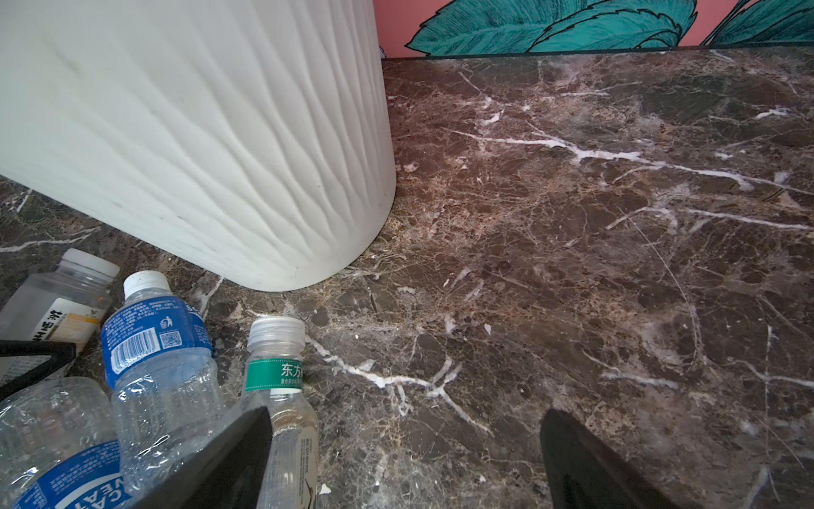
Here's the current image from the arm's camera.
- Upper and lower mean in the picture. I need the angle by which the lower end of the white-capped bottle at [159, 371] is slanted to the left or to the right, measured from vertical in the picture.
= To the right by 7 degrees.
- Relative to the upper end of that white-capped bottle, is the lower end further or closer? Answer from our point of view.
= Closer.
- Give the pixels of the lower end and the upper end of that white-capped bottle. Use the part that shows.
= [173, 481] and [146, 270]
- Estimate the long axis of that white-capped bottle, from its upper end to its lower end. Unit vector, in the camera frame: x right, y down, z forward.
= x=0.50, y=0.74, z=-0.45
